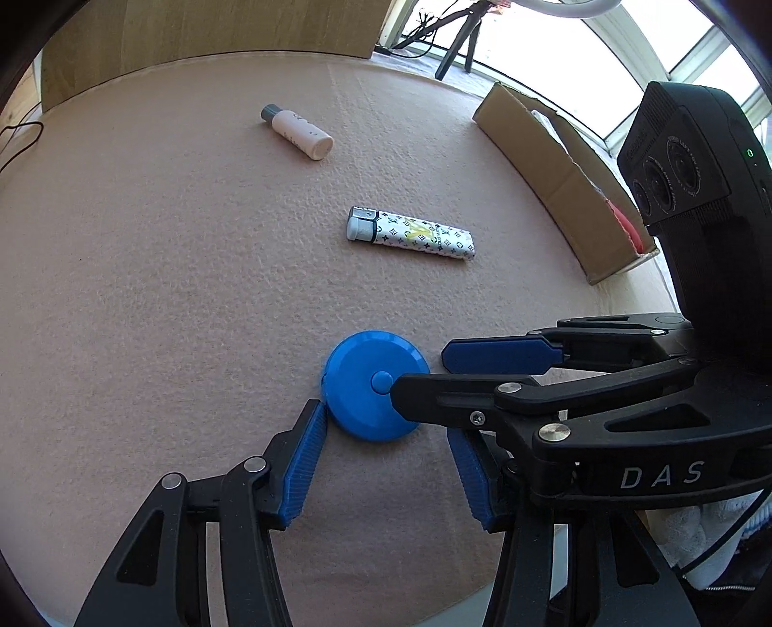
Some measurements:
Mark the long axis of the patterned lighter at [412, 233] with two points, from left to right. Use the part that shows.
[347, 222] and [475, 247]
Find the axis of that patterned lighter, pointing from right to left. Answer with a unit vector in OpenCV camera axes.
(-0.95, -0.08, -0.31)
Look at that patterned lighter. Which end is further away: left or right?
The right end.
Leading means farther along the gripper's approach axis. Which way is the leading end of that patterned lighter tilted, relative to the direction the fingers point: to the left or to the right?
Right.
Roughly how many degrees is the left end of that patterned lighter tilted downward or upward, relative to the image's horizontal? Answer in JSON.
{"direction": "up", "degrees": 11}
